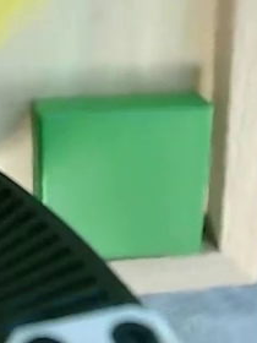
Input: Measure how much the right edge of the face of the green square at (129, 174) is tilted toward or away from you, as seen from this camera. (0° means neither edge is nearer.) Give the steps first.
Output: Normal (right, down, forward): x=0.28, y=0.49, z=-0.83
Result: 19 deg away from me
